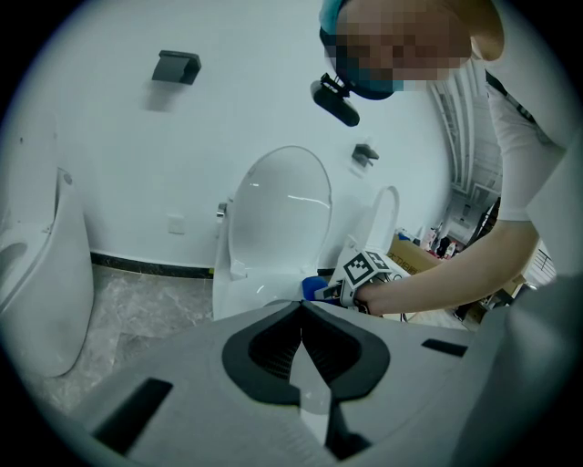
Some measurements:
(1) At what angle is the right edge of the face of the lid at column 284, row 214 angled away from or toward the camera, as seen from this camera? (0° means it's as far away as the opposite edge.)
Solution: Away by 22°.
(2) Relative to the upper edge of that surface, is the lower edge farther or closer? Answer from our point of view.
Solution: Farther.
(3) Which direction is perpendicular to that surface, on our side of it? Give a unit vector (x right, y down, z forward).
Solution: (0.41, 0.26, -0.87)
